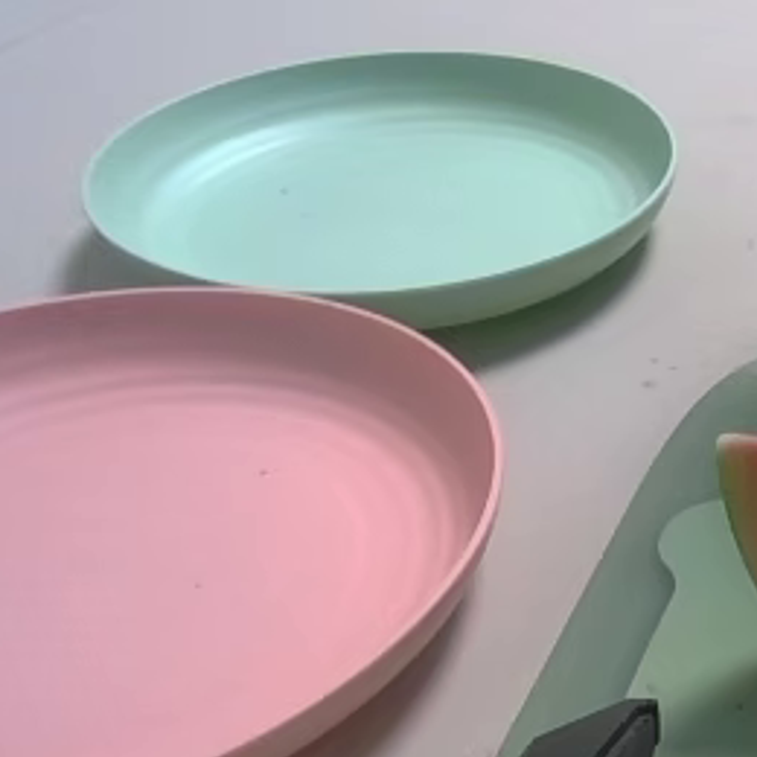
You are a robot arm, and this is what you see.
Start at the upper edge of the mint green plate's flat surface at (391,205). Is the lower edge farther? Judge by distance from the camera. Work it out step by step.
Normal (right, down, forward): [-0.20, -0.82, -0.53]
Result: no
